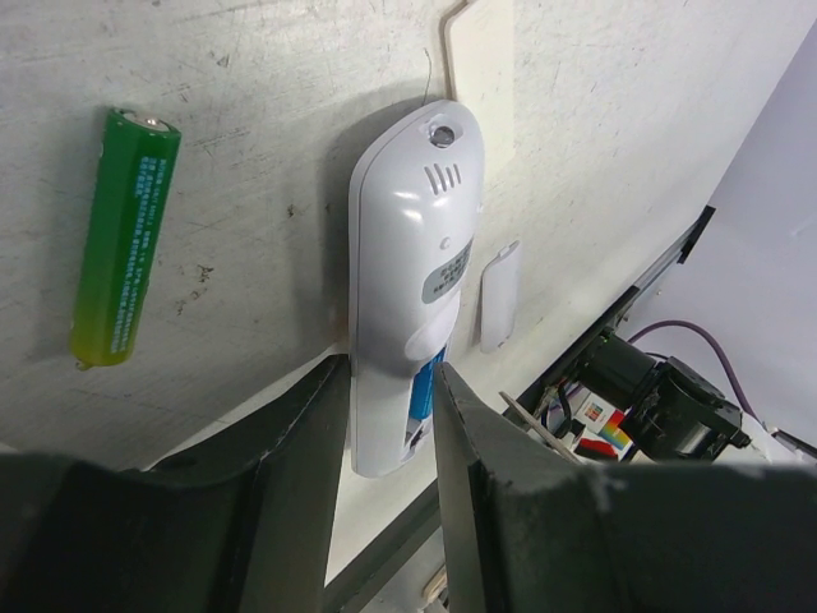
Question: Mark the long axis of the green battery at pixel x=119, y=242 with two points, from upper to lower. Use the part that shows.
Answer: x=146, y=115 and x=94, y=369

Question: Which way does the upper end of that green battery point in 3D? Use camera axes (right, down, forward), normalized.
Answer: [0.39, -0.85, -0.36]

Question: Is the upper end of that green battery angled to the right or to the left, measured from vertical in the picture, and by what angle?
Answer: 12 degrees right.

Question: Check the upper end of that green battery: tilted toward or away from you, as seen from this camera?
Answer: Toward.

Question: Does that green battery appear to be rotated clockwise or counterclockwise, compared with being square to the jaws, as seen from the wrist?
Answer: CW.

